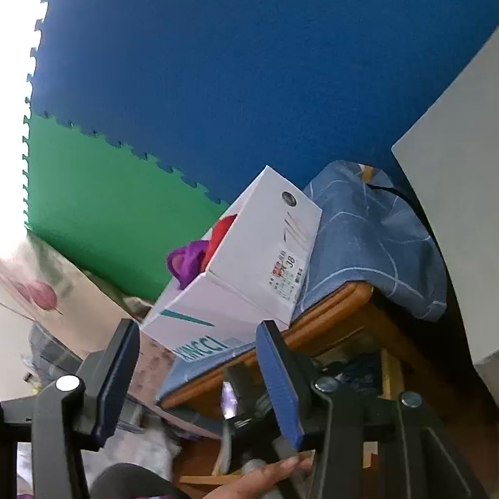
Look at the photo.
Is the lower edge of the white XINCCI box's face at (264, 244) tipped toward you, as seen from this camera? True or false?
True
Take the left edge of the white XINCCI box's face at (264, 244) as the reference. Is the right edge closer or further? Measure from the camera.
Further
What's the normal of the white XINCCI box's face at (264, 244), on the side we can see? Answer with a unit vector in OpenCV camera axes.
x=0.50, y=-0.46, z=-0.73
